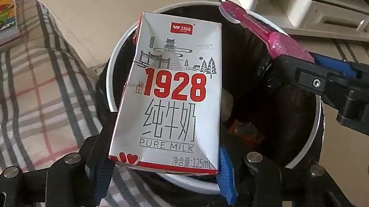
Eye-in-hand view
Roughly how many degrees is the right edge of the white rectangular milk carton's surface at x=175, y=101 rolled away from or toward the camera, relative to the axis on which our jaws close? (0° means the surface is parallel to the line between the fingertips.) Away by 1°
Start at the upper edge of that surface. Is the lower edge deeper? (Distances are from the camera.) No
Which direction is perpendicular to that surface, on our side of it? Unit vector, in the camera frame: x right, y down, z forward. [0.12, -0.35, -0.93]
